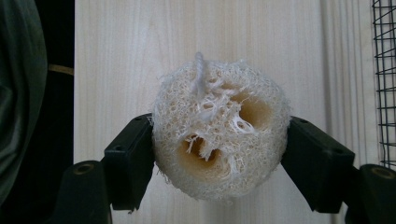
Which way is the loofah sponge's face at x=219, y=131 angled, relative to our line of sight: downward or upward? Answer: Down.
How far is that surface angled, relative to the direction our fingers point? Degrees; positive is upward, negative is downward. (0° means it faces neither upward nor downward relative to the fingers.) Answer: 10
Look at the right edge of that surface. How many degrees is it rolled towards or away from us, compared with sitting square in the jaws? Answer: Away by 2 deg.
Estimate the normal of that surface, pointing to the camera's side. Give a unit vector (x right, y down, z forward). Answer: [0.04, 0.13, -0.99]
